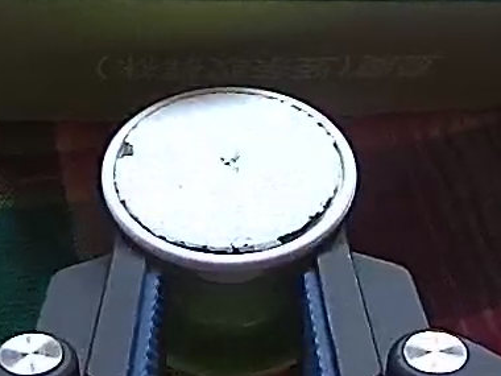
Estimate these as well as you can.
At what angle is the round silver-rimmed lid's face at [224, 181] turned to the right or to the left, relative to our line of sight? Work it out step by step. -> Normal (right, down, forward): (0.03, -0.61, -0.79)
Result: 0 deg
